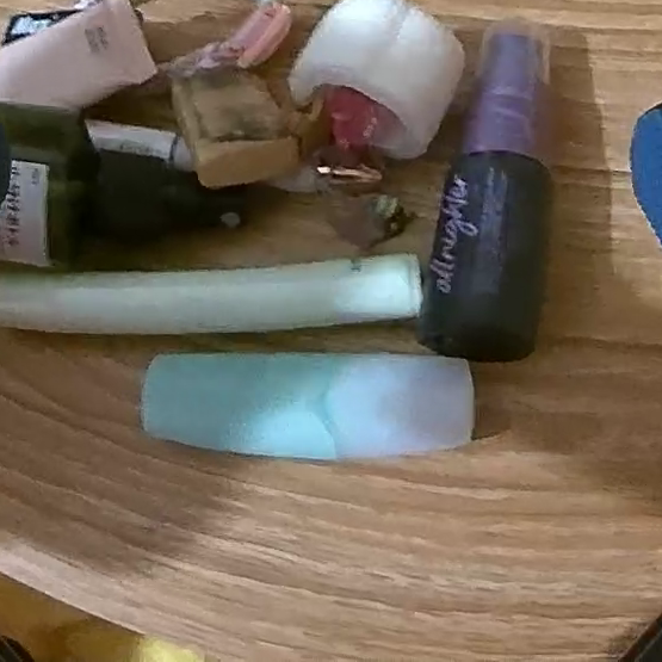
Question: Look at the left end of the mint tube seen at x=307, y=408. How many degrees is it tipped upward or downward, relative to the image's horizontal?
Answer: upward by 2 deg

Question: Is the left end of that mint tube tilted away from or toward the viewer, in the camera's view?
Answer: away from the viewer

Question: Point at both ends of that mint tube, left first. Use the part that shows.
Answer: x=141, y=393 and x=474, y=406

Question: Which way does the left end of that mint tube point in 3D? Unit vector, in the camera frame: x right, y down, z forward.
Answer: (-0.99, -0.01, 0.12)

